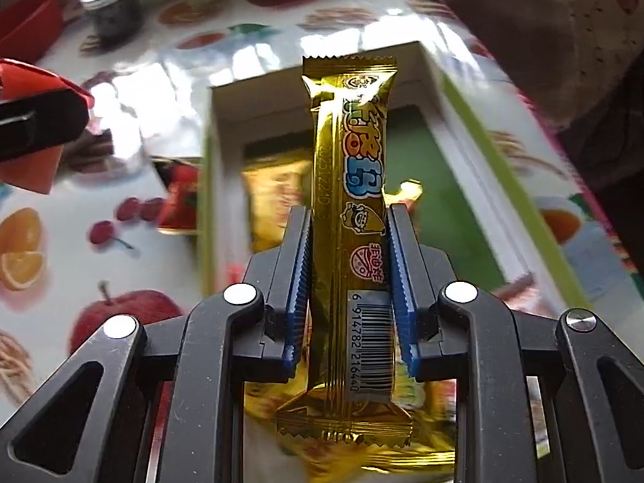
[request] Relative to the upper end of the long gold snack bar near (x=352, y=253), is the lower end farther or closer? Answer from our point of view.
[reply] Closer.
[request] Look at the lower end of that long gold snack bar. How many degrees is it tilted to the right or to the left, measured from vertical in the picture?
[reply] 0 degrees.
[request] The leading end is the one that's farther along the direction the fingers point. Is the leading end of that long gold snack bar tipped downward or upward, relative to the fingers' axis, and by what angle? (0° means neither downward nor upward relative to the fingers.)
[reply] Up by 41 degrees.
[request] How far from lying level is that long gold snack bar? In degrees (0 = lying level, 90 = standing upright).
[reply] 13 degrees.
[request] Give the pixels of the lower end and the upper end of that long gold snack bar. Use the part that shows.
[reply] (x=353, y=446) and (x=349, y=57)
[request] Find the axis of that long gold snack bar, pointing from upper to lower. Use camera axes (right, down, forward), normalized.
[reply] [-0.02, 0.96, -0.26]
